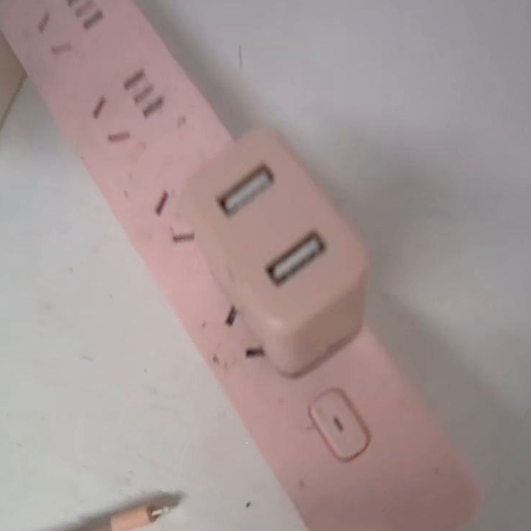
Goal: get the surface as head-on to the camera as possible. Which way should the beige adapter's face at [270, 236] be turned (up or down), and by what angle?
turn it 26 degrees down
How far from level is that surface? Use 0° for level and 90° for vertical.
1 degree
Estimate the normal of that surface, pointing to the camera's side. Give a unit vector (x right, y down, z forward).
(-0.08, -0.40, -0.91)
